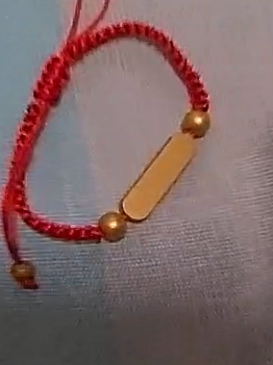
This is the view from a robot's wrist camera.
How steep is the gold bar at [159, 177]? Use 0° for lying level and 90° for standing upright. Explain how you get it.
Ends: upper [191, 135]; lower [127, 218]
Axis, lower to upper (right, down, forward): (0.59, -0.79, 0.18)
Up: (0.06, -0.18, -0.98)
Result: 0 degrees
